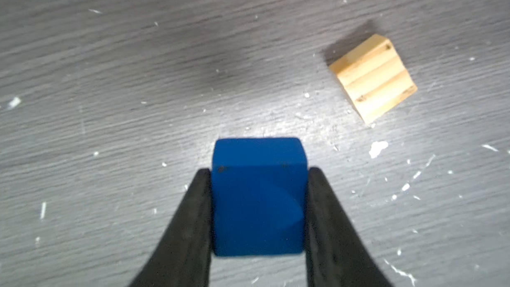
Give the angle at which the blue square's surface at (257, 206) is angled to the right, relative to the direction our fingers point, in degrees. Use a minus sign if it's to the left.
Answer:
1
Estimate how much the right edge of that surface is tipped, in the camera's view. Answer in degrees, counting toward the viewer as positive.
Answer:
-2
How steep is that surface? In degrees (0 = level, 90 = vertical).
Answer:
8 degrees
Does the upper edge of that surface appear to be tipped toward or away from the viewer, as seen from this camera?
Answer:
Toward
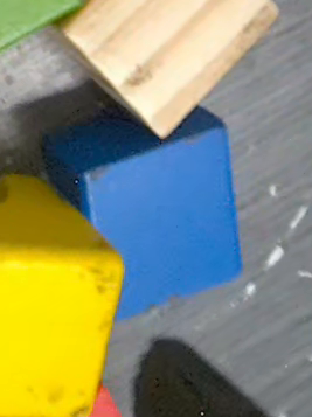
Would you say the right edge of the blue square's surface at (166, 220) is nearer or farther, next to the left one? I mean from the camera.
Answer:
Farther
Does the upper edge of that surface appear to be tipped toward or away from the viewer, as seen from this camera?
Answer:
Toward
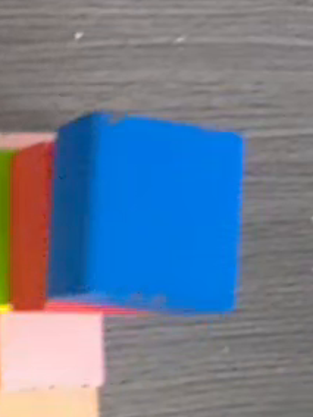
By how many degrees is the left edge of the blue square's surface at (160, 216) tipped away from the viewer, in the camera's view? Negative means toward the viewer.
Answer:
-36
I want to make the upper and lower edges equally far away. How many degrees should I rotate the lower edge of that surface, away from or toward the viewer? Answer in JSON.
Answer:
{"turn": "away", "degrees": 10}
